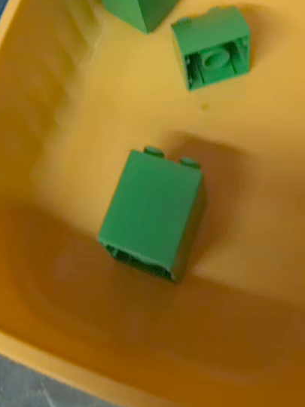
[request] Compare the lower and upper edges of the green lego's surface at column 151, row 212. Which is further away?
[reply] upper
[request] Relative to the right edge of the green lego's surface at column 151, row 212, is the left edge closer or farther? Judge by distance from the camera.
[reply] farther
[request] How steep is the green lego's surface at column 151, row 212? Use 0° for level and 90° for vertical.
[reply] 1 degree
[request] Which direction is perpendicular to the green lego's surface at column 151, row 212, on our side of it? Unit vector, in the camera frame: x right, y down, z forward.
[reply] [-0.15, -0.32, -0.94]
